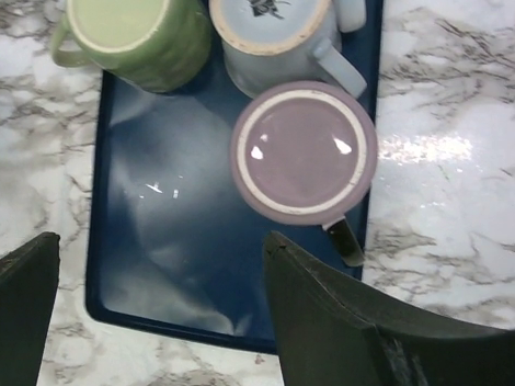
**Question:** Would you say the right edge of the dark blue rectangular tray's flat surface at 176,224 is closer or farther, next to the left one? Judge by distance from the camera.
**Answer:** closer

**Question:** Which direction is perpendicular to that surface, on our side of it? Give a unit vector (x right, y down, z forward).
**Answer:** (-0.10, -0.01, -0.99)

